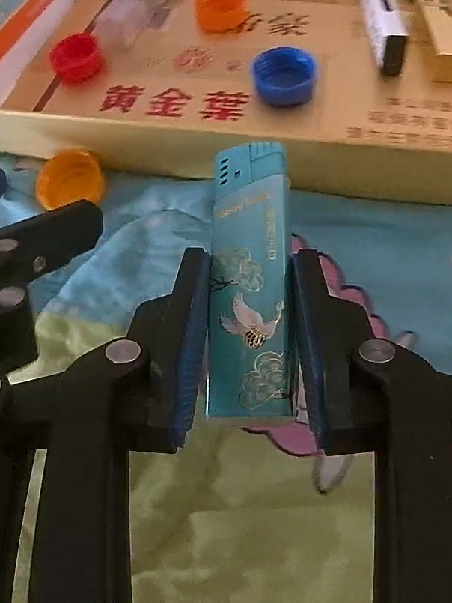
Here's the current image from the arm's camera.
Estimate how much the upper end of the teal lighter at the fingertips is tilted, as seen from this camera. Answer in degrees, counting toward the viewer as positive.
-20
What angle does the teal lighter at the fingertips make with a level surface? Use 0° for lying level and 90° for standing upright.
7°.
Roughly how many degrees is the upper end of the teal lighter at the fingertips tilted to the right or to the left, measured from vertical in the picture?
1° left.
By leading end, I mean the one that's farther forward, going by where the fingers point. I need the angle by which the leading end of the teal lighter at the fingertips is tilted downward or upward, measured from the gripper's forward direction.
40° up.
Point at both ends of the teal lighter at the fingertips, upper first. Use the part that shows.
(250,143) and (253,424)
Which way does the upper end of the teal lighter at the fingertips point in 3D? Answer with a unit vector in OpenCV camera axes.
x=0.01, y=-0.96, z=0.27
